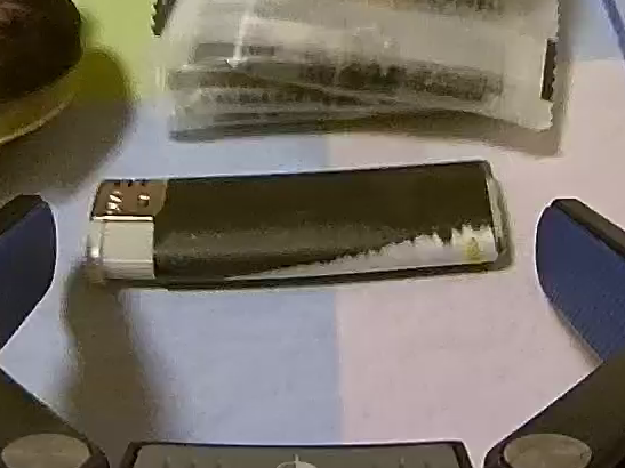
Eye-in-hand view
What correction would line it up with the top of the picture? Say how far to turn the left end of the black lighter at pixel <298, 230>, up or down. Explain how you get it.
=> Ends: left <85, 232>; right <511, 219>
Result: turn it up by 2°
